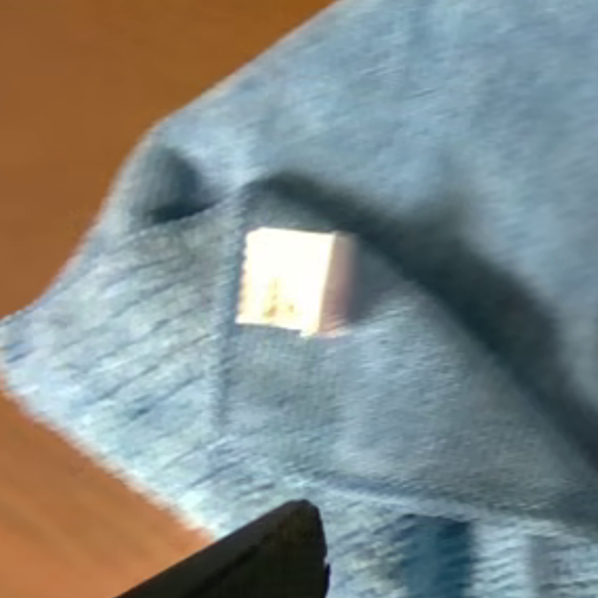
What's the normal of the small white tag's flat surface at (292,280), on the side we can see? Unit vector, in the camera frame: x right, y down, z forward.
[-0.58, -0.14, -0.80]
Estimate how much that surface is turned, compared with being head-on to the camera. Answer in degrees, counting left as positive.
37
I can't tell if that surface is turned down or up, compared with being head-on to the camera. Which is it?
up
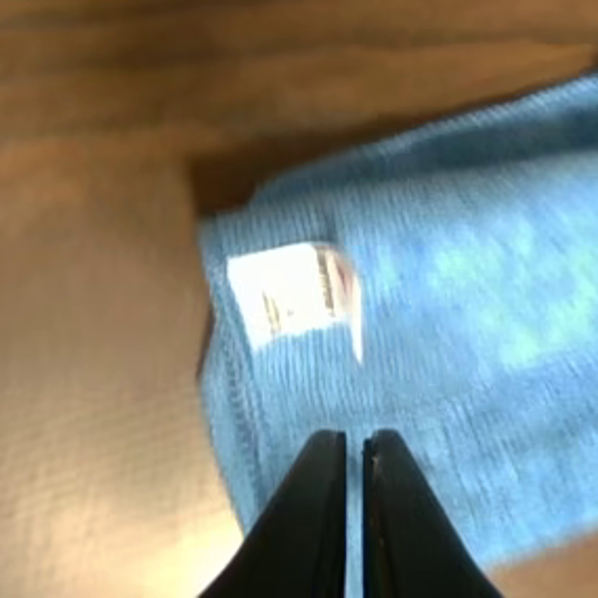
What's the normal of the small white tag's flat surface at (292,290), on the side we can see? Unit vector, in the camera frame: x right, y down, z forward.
[0.13, 0.44, -0.89]
